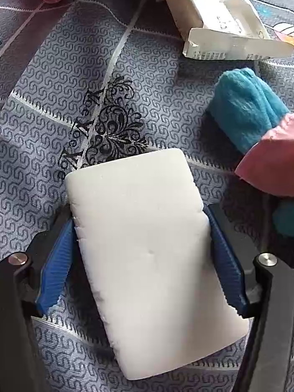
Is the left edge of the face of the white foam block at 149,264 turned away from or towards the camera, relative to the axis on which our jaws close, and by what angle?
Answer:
towards by 2 degrees
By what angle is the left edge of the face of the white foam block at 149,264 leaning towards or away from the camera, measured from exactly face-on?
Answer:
towards by 4 degrees
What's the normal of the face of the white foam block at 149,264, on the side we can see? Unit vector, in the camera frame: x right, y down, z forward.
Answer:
(0.06, -0.21, -0.97)
